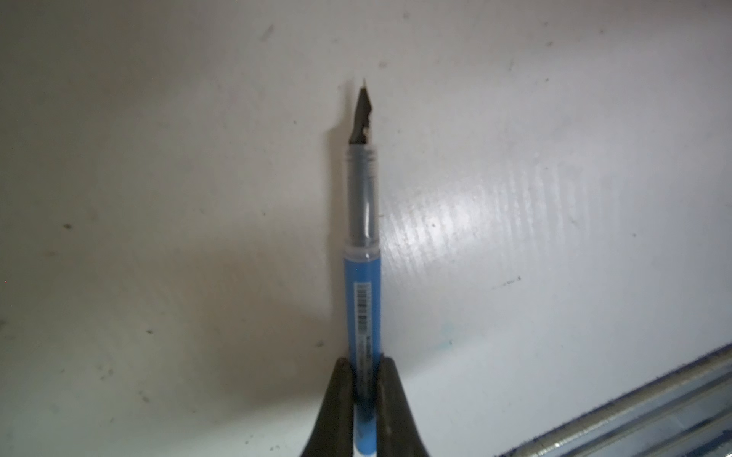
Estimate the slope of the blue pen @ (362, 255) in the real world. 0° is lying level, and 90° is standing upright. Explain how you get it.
Ends: upper (359, 81); lower (366, 454)
Axis, lower to upper (right, down, forward): (-0.02, -0.98, -0.18)
Up: (0.16, 0.30, -0.94)
Result: 7°
